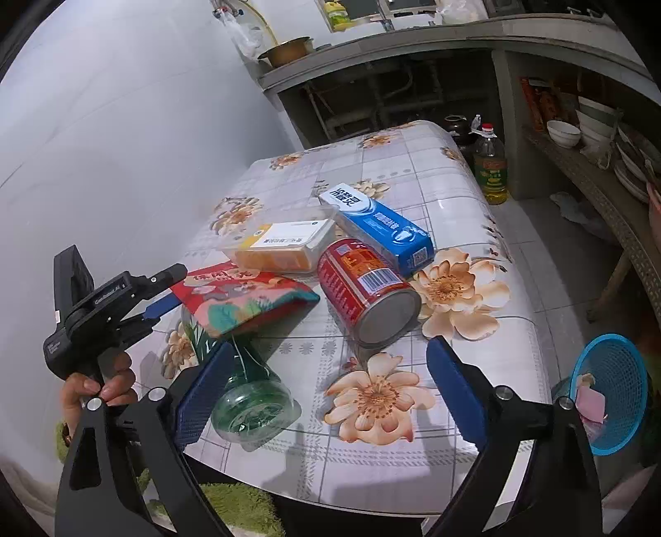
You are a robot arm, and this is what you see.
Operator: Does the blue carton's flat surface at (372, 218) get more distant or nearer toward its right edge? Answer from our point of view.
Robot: Nearer
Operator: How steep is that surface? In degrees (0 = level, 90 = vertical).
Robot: 1°
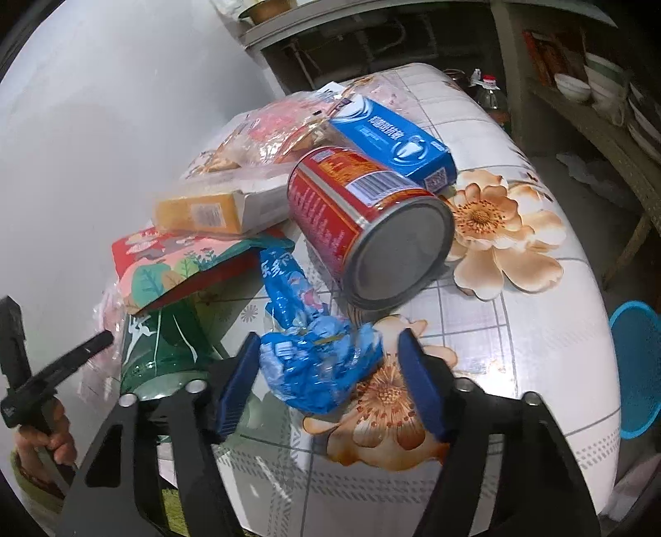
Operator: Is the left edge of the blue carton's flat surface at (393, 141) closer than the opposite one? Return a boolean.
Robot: False
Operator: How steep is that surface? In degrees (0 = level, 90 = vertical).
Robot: 13°
